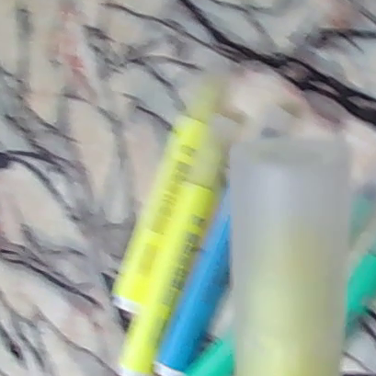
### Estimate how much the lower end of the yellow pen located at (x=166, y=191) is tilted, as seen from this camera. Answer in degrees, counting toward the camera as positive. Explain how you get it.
Ends: lower (x=119, y=307); upper (x=216, y=74)
Axis, upper to lower (right, down, forward): x=-0.38, y=0.92, z=-0.13
Result: 7

